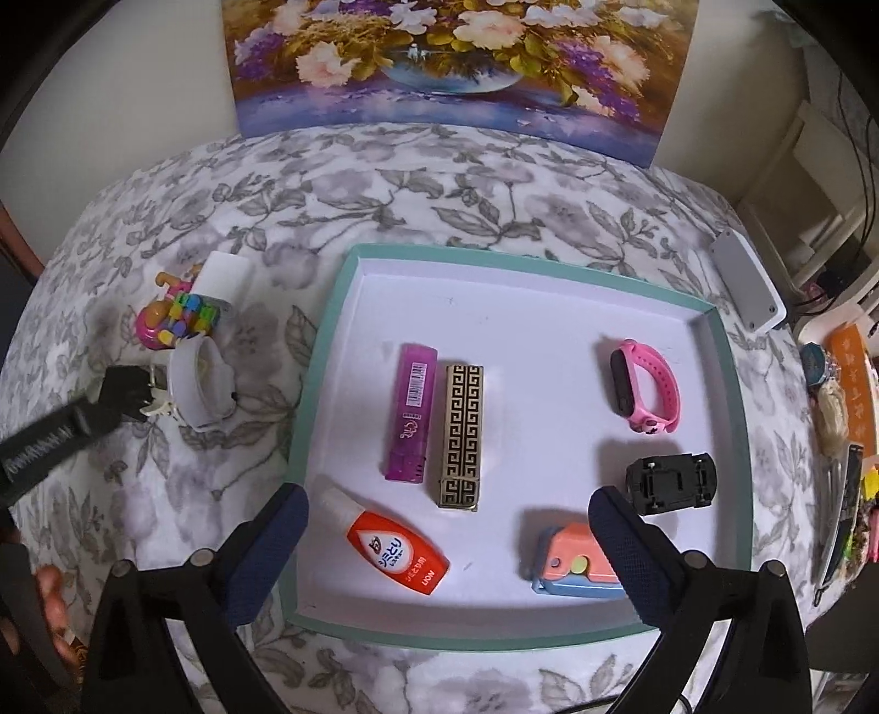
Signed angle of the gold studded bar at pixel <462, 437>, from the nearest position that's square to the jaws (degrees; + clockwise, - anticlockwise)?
4

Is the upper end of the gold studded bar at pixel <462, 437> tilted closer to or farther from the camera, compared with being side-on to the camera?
farther

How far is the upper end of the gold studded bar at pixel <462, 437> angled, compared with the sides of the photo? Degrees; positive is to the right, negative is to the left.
3

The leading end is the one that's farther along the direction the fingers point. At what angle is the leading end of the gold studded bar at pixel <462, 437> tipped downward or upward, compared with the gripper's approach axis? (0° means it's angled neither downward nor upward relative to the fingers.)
up by 53°

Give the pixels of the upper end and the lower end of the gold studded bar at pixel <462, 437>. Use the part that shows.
<465, 364> and <459, 510>

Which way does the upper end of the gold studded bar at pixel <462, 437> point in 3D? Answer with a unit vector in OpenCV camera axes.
[0.07, -0.89, 0.45]

